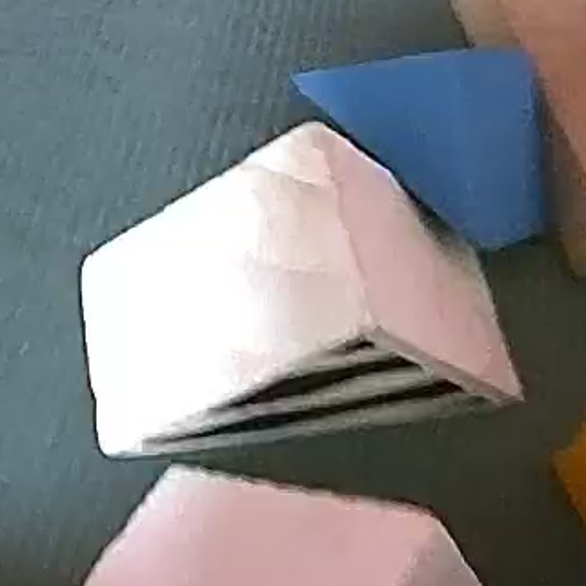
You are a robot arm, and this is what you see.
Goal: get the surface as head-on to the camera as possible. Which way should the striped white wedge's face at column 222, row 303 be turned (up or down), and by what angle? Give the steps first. Normal (right, down, forward): (-0.53, -0.24, -0.81)
Result: turn it 17 degrees down
